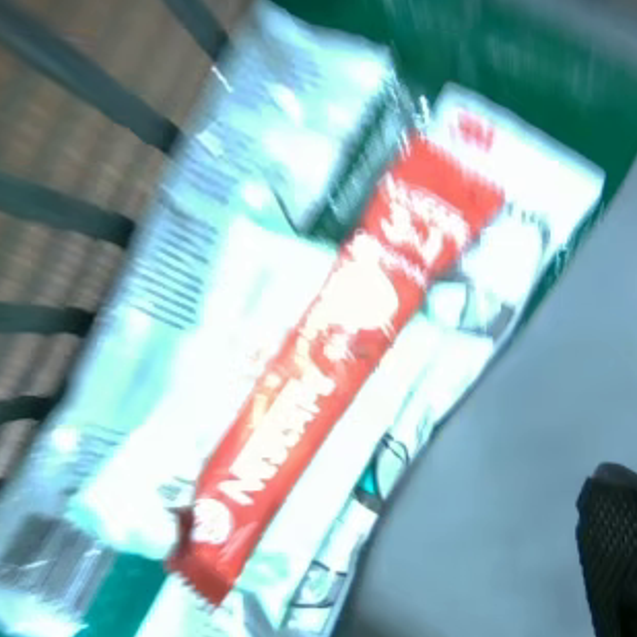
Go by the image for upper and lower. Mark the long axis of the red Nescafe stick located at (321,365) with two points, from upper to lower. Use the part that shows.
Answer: (459,157) and (178,577)
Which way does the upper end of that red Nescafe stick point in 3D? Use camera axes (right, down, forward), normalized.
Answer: (0.56, -0.83, 0.07)
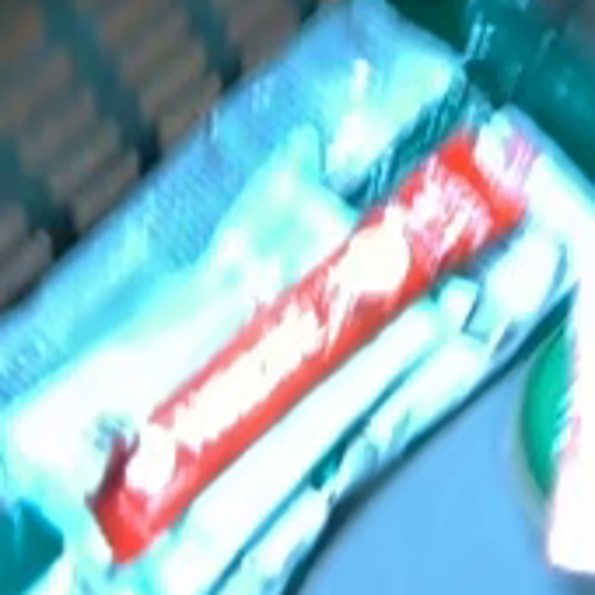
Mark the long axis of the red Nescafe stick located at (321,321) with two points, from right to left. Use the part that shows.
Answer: (525,140) and (89,528)
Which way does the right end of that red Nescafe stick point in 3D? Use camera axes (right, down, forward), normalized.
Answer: (0.75, -0.64, 0.19)
